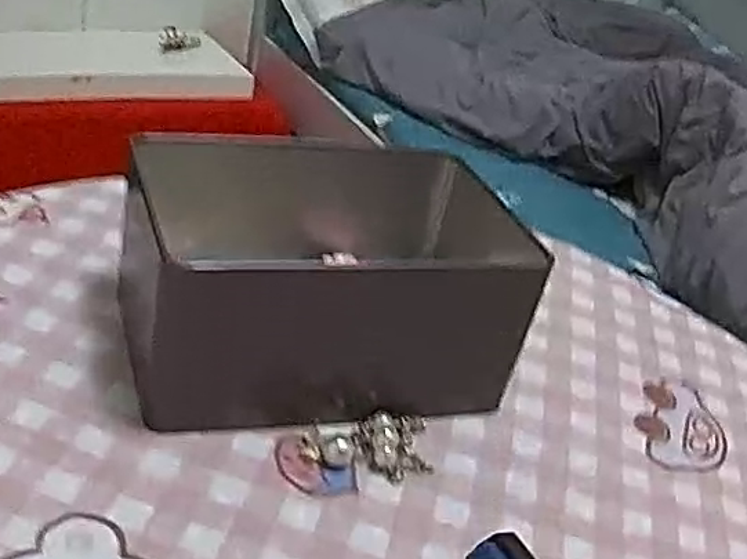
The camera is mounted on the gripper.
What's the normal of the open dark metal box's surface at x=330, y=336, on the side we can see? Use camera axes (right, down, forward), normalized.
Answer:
(0.35, 0.55, -0.76)
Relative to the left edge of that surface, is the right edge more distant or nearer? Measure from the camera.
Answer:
More distant.
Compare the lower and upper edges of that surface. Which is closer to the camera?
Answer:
Upper.
